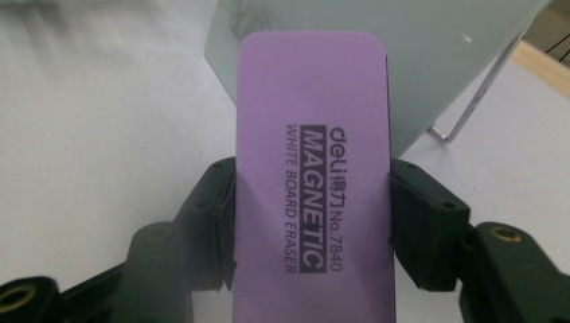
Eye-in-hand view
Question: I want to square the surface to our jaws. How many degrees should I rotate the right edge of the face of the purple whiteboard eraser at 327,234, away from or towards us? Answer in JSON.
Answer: {"turn": "away", "degrees": 1}

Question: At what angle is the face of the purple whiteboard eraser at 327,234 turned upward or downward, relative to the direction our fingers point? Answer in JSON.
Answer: {"direction": "up", "degrees": 21}

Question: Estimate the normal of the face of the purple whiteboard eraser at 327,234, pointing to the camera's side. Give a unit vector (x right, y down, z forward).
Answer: x=-0.01, y=-0.04, z=-1.00

